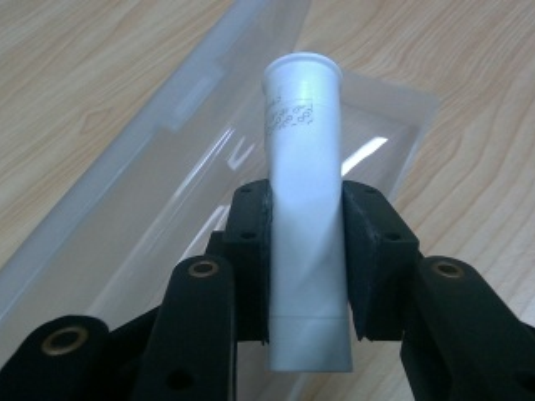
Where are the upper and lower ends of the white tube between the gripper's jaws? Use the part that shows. column 305, row 52 and column 309, row 370
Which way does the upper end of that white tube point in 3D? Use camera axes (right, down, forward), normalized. (0.02, -0.96, 0.28)
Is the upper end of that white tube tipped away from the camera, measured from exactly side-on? yep
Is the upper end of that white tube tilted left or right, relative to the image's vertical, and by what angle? left by 1°
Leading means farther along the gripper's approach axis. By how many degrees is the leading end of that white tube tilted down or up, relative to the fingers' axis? up by 55°
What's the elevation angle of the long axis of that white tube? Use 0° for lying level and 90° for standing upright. 11°
